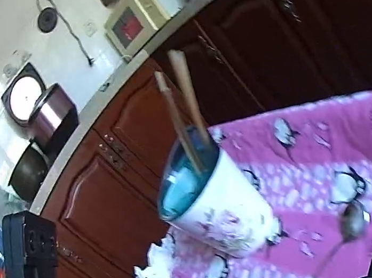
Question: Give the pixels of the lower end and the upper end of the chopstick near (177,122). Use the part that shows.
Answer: (200,173) and (158,69)

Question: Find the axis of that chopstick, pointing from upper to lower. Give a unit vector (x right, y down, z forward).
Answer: x=0.43, y=0.90, z=0.04

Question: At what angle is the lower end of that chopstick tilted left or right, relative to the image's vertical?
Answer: Right by 22°

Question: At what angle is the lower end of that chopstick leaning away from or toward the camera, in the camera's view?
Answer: 0°

